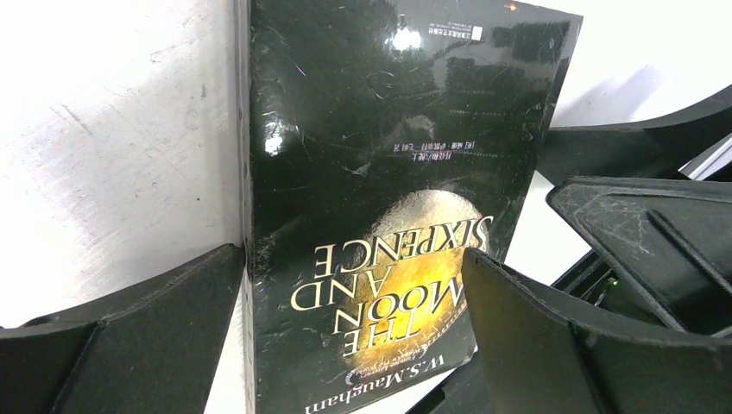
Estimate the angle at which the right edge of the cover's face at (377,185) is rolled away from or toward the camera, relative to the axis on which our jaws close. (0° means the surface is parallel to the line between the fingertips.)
Away from the camera by 28°.

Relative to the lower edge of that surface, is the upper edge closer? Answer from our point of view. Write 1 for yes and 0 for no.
1

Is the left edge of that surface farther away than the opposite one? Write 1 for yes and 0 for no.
0

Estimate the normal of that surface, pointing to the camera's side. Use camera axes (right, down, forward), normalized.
x=0.46, y=0.41, z=-0.79

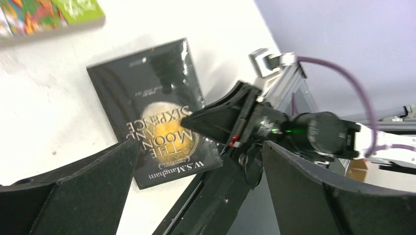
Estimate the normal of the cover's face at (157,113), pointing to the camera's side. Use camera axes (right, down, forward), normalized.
x=0.16, y=0.22, z=-0.96

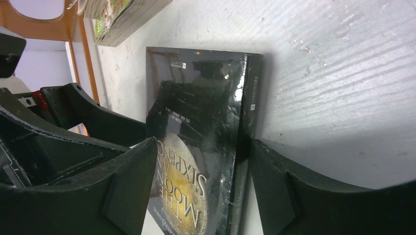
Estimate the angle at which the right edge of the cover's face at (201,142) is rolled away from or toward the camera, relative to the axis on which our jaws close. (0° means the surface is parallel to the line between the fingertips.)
Toward the camera by 51°.

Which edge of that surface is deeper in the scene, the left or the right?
The left edge.

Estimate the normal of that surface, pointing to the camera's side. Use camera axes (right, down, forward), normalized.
x=-0.77, y=0.10, z=-0.63

